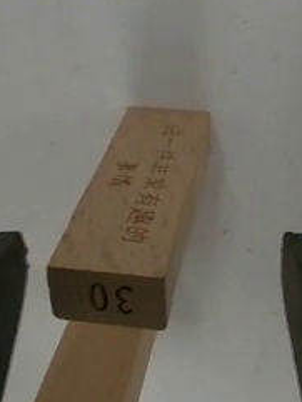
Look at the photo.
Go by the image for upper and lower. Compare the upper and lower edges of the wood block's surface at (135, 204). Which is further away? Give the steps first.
Normal (right, down, forward): [-0.01, -0.82, -0.57]
Result: upper

